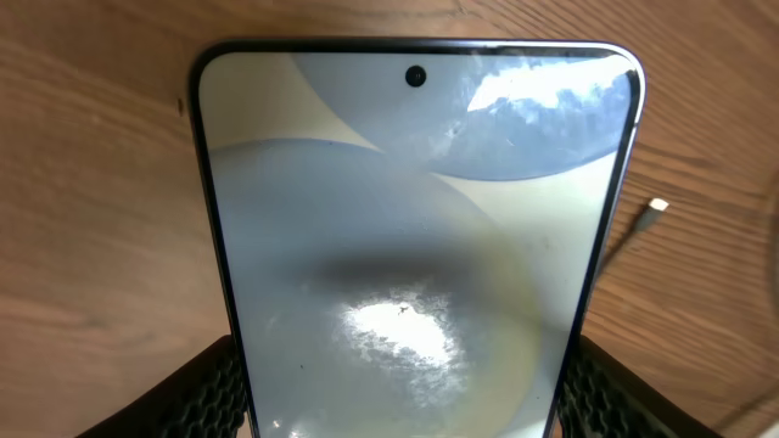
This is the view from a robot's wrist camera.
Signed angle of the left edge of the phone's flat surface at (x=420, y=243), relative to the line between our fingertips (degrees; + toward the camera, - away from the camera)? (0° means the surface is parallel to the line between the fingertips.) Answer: 0
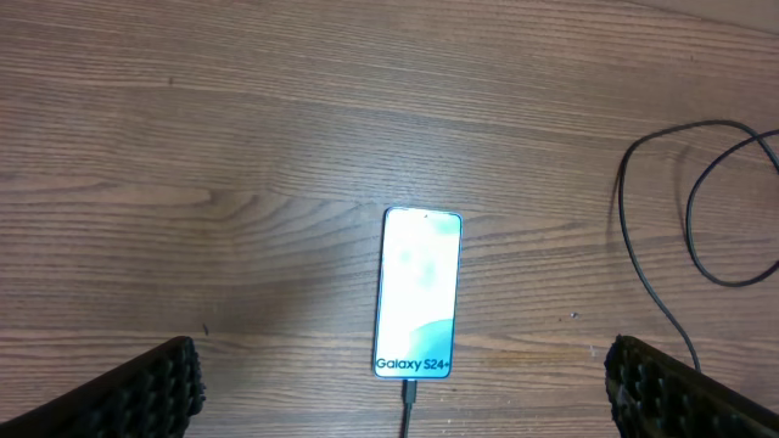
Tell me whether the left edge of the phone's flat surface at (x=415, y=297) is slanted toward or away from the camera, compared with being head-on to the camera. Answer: Toward the camera
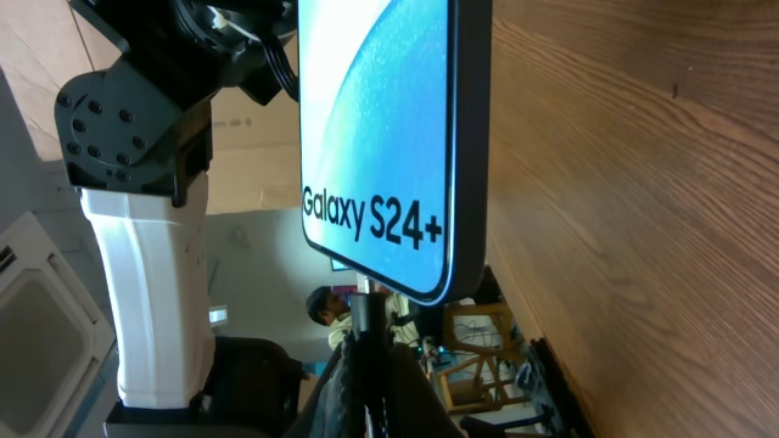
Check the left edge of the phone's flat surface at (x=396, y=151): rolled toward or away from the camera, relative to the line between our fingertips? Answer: Away from the camera
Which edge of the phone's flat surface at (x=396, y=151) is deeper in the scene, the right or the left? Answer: The left edge
